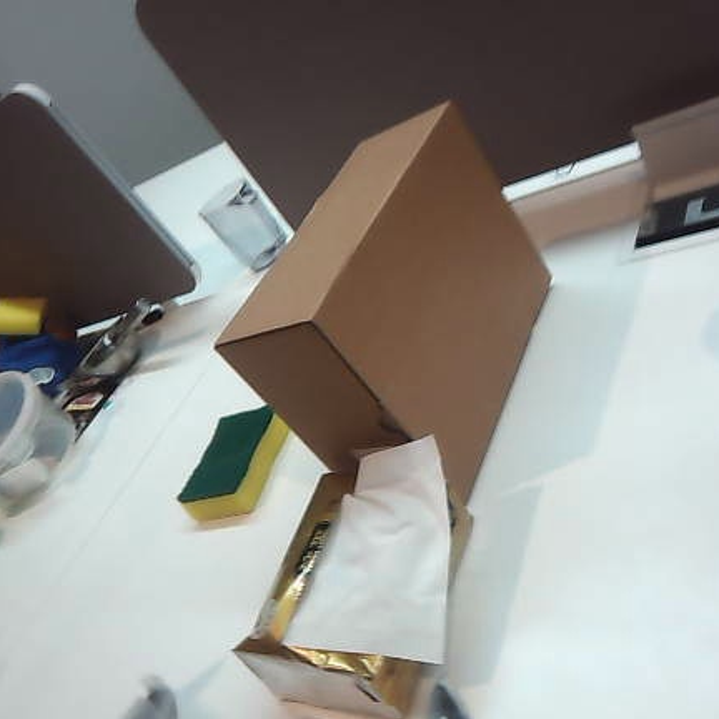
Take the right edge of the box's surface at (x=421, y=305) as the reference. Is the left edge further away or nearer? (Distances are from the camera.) nearer
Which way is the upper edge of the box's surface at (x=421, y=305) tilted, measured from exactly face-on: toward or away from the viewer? away
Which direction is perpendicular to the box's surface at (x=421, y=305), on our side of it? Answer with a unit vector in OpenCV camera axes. (0.73, -0.15, -0.67)
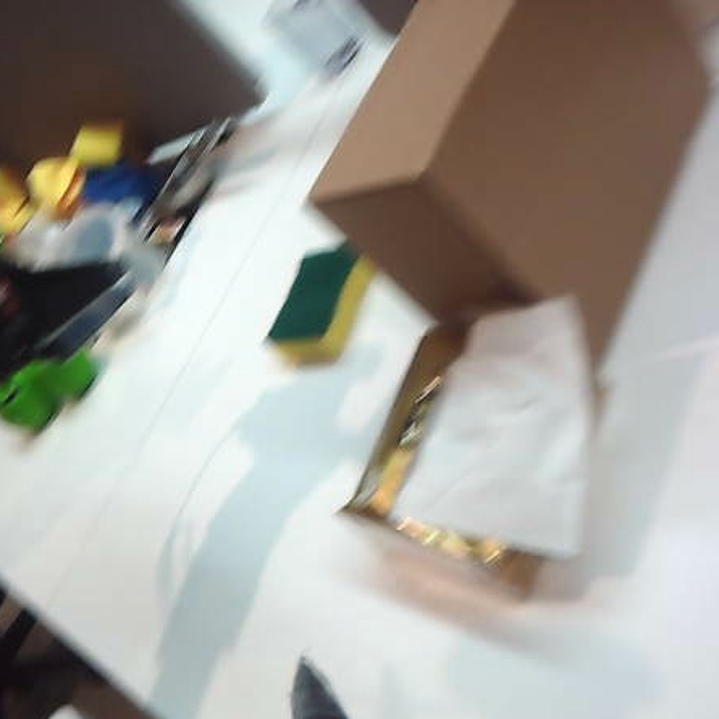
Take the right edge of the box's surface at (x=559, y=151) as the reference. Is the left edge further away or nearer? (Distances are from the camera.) nearer
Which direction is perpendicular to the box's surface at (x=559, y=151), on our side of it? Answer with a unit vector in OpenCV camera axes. (0.67, 0.03, -0.74)
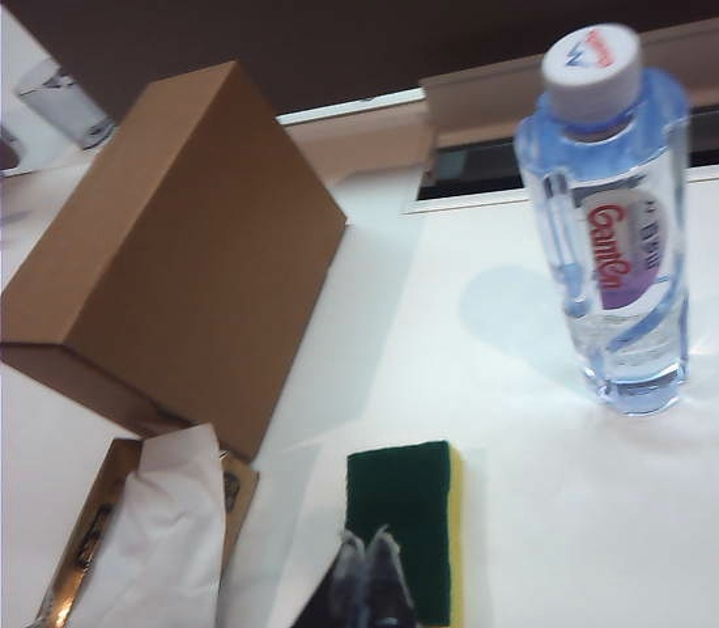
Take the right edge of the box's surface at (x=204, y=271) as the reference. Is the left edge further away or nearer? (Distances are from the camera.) nearer
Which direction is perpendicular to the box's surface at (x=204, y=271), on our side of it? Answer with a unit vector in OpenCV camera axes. (0.84, 0.01, -0.54)
